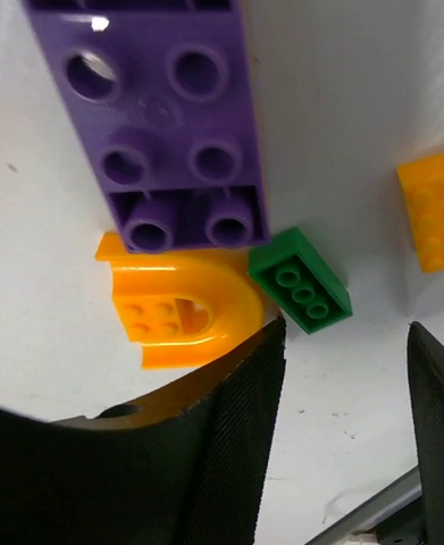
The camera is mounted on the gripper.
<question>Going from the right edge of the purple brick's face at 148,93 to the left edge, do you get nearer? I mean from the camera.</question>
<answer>No</answer>
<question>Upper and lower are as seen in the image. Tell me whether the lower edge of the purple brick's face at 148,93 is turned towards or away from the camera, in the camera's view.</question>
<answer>Away</answer>
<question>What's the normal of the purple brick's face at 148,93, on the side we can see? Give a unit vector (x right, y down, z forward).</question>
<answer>(-0.11, 0.67, -0.73)</answer>
